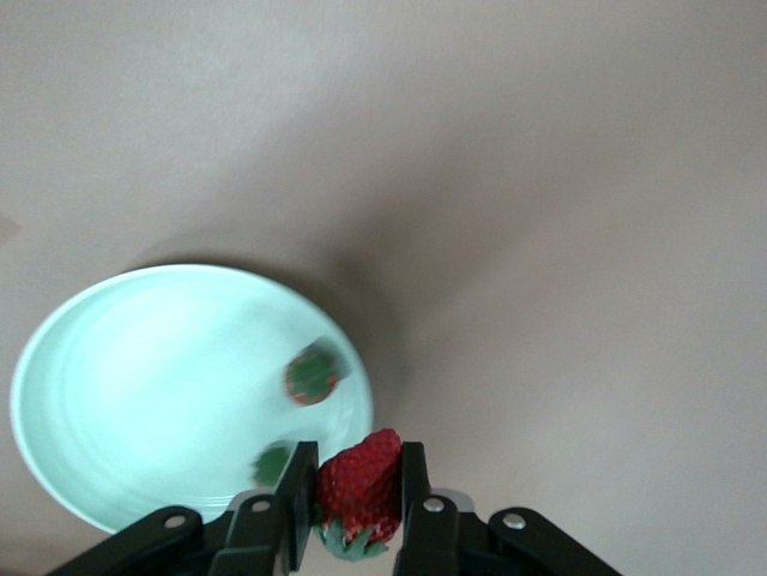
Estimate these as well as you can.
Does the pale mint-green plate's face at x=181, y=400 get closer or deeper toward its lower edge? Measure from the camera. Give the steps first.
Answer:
Normal (right, down, forward): (0.16, 0.33, -0.93)
Result: Deeper
